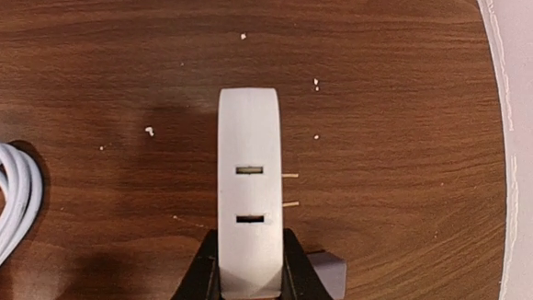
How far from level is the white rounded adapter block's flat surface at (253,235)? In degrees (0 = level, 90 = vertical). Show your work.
Normal (right, down, forward): [0.08, -0.12, -0.99]
Up: [0.26, -0.02, -0.97]
Result: 12°
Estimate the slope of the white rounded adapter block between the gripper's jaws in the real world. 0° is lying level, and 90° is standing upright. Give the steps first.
Ends: upper (248,88); lower (250,299)
Axis, lower to upper (right, down, forward): [-0.03, -0.99, 0.16]
Up: [0.26, -0.02, -0.97]
Result: 8°
